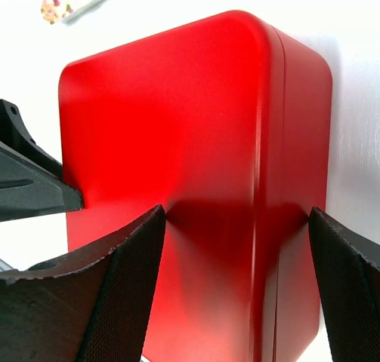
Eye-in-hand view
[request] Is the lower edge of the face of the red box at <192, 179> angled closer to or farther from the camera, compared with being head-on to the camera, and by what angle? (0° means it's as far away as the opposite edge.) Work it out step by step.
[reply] Normal (right, down, forward): (-0.73, 0.08, -0.68)
Result: Farther from the camera by 6°
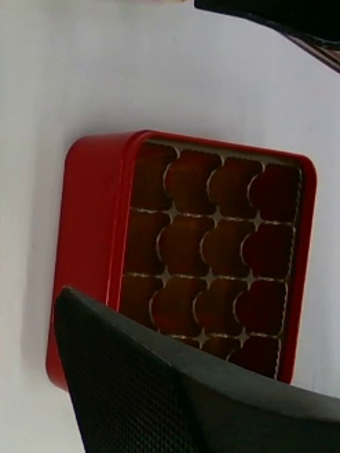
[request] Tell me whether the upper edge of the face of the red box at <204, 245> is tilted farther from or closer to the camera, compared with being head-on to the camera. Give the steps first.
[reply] Normal (right, down, forward): (0.73, 0.09, -0.68)
Result: Closer to the camera
